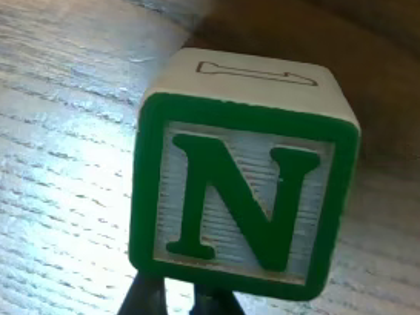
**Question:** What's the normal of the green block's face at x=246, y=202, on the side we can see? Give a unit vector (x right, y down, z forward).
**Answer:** x=-0.08, y=0.37, z=-0.92

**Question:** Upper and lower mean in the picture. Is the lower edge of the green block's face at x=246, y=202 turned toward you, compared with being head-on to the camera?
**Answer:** nope

